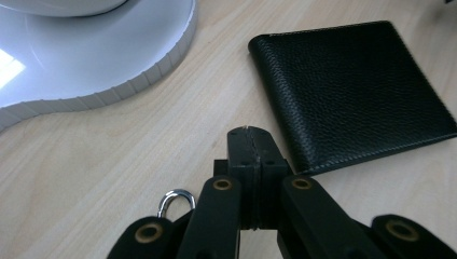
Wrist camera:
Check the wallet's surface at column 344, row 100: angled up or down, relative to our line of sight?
up
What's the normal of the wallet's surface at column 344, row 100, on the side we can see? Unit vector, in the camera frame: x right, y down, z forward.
(0.05, -0.34, -0.94)
